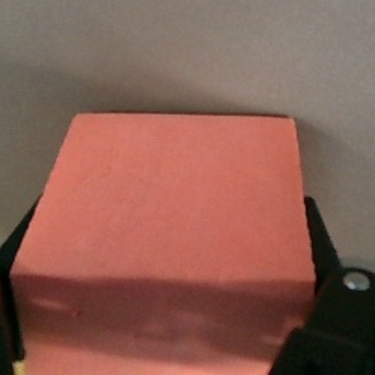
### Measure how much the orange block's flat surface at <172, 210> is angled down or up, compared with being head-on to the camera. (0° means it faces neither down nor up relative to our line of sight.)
up by 46°

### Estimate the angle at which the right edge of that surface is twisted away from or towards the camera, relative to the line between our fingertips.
away by 2°

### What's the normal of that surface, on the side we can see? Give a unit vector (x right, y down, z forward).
[-0.01, -0.75, -0.67]

